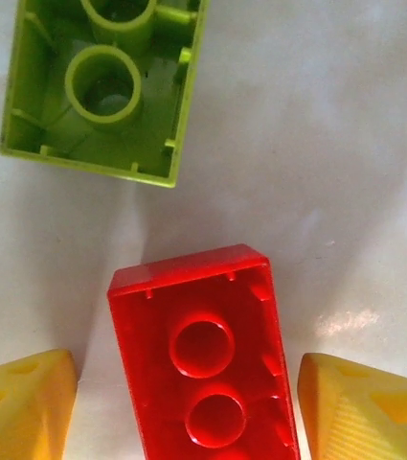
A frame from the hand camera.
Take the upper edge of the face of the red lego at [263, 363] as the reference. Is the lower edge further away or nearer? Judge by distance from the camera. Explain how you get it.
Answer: Normal (right, down, forward): x=0.13, y=0.08, z=-0.99
Result: Further away.
